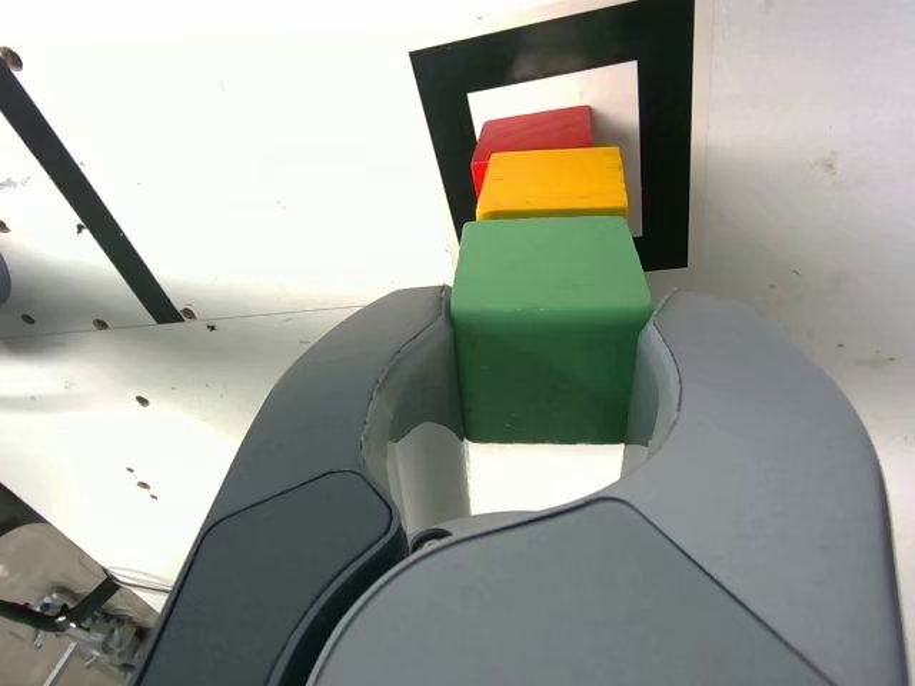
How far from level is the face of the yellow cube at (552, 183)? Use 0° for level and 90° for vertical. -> 87°.
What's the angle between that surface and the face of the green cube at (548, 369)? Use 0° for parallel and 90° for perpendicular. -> 83°.
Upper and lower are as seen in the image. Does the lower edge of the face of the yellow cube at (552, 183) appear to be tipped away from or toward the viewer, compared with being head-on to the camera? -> Toward.
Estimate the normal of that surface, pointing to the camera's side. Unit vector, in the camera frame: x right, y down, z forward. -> [-0.11, -0.80, -0.60]
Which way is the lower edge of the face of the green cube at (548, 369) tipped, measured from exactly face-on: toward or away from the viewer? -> Away.
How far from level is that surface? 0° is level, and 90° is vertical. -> 10°.
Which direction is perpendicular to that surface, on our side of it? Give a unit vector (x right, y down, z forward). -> [-0.14, 0.51, -0.85]
